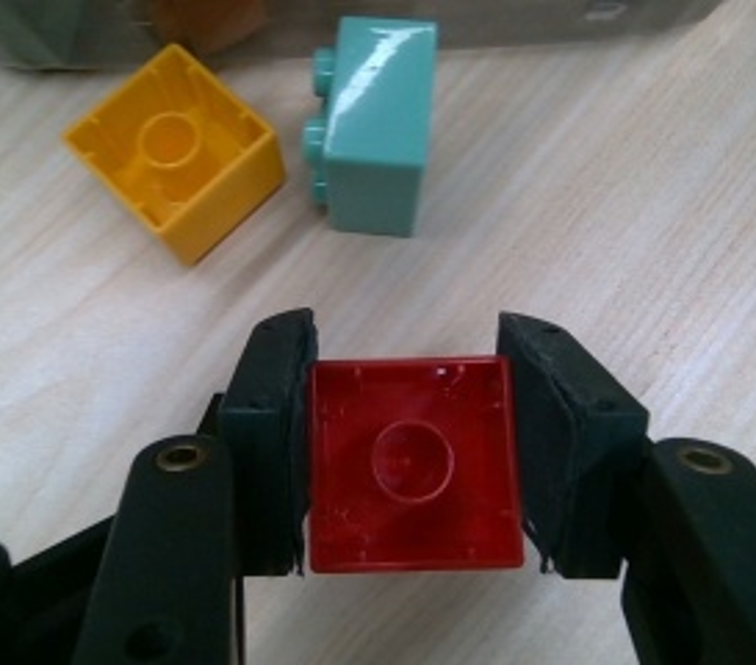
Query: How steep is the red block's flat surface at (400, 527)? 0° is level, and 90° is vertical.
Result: 2 degrees.
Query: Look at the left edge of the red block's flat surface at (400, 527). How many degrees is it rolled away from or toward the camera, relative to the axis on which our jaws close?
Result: 0 degrees.
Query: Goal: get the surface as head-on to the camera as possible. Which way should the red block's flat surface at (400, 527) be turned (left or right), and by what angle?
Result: Turn it left by 4 degrees.
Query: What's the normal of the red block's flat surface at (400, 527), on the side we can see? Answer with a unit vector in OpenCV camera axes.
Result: [0.03, -0.28, -0.96]
